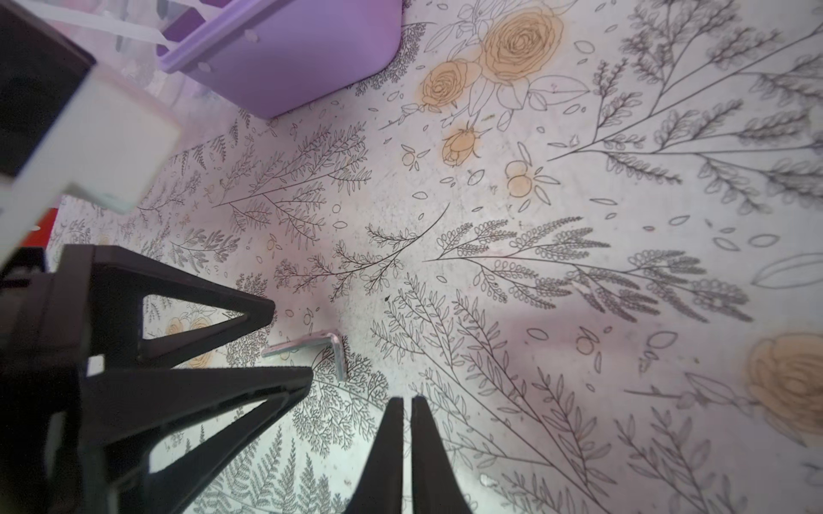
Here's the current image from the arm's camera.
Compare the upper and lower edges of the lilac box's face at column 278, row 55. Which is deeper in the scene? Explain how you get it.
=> Normal (right, down, forward): x=0.01, y=0.99, z=-0.11
Result: The lower edge.
